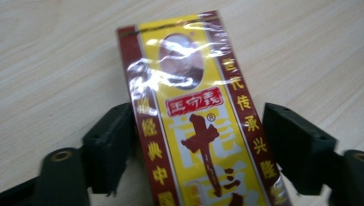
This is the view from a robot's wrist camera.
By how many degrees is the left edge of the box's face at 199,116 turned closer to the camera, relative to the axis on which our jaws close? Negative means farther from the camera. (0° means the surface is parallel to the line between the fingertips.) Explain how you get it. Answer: Normal (right, down, forward): [0.05, -0.26, -0.96]
Line between the fingertips: [1.00, 0.00, 0.00]
Result: 3
